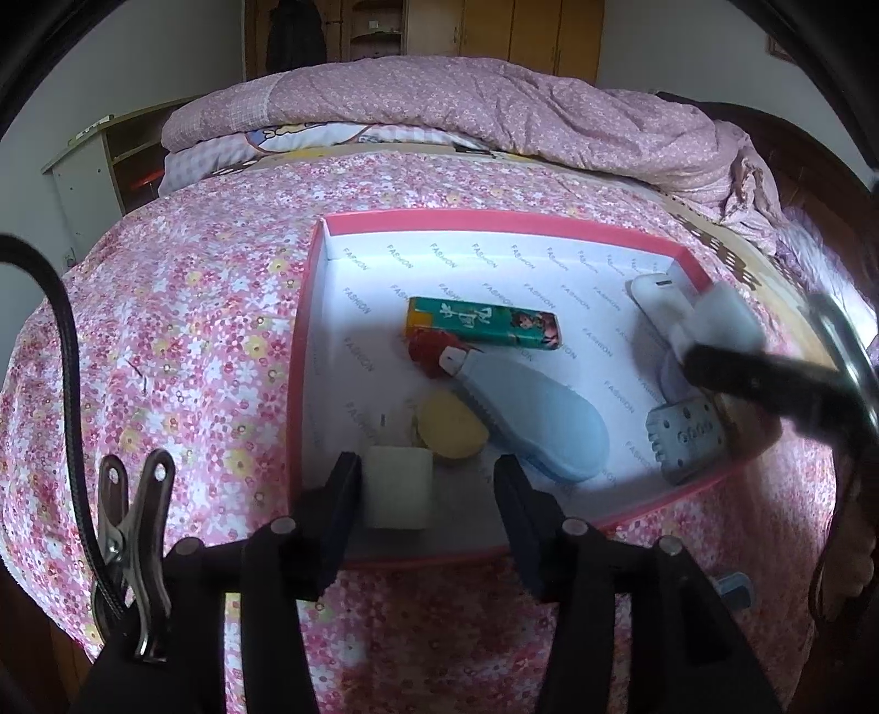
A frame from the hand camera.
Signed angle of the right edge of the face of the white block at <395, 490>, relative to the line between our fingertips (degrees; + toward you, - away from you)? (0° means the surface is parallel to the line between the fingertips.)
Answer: -2
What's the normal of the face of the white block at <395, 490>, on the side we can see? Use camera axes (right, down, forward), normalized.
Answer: x=0.08, y=-0.45, z=-0.89
